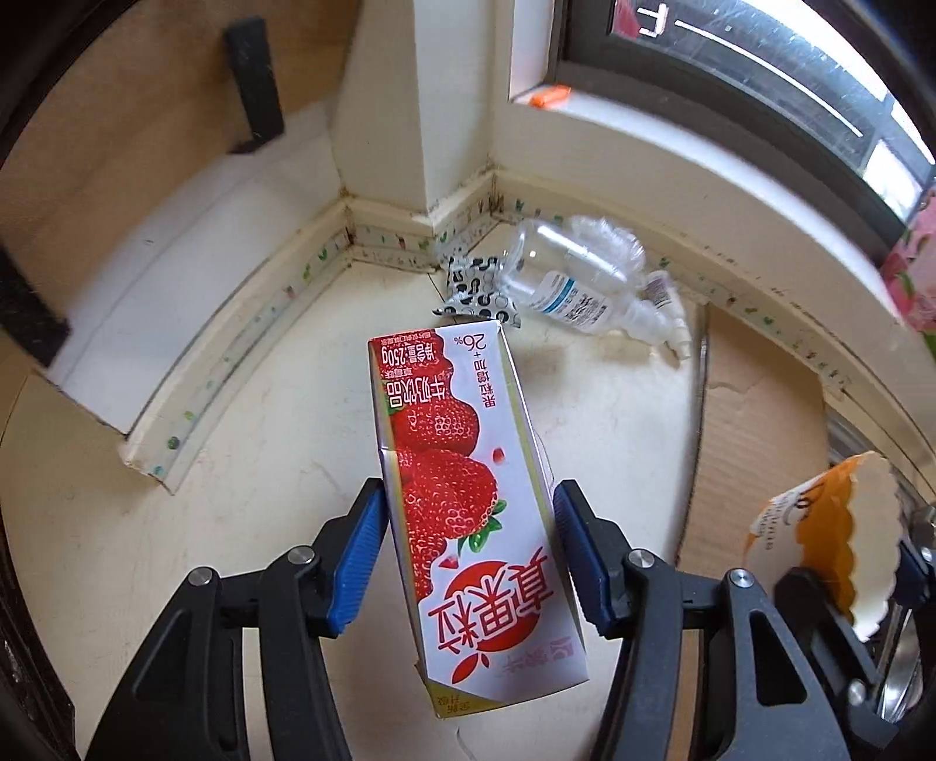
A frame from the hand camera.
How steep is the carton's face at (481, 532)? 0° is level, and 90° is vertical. 2°
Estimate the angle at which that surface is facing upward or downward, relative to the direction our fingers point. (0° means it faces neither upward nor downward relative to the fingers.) 42° up
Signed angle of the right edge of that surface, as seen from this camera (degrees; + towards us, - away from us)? -5
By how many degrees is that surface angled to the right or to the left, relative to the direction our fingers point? 2° right
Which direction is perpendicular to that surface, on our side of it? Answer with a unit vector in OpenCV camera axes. [0.05, -0.49, -0.87]
